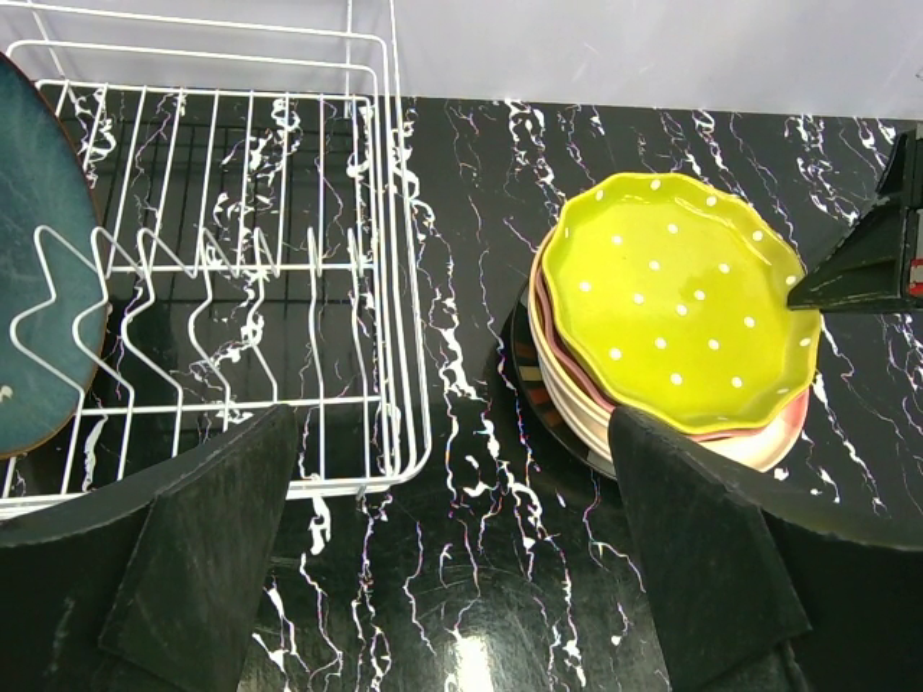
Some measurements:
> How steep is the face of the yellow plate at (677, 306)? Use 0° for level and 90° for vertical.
6 degrees
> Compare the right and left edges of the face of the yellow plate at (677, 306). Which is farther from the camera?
the right edge
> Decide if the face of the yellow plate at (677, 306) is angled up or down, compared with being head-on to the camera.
up
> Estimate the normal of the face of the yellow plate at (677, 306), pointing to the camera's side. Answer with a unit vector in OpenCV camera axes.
(0.14, -0.36, -0.92)
